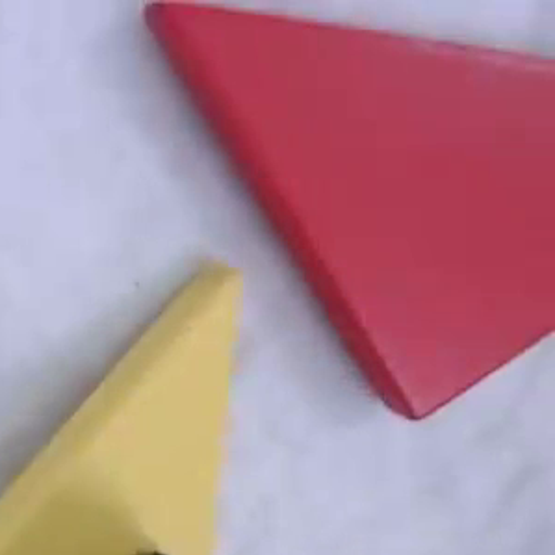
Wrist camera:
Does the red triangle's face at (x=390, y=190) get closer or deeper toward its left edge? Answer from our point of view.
Closer
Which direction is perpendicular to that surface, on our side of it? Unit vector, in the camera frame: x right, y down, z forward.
(0.35, 0.09, -0.93)
